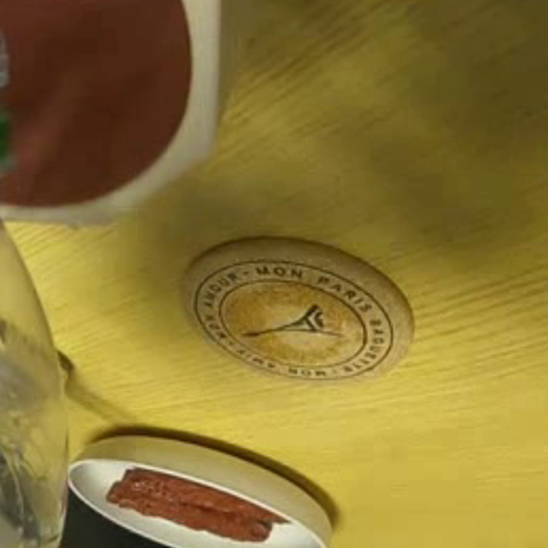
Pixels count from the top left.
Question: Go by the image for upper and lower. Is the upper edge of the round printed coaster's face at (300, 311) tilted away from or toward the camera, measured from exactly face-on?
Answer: toward the camera

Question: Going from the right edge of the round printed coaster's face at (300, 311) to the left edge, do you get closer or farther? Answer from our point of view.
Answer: farther

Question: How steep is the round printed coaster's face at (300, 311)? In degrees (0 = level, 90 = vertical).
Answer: 1 degree

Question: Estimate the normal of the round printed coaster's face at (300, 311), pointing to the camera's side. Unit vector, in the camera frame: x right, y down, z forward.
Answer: (-0.26, 0.77, -0.58)

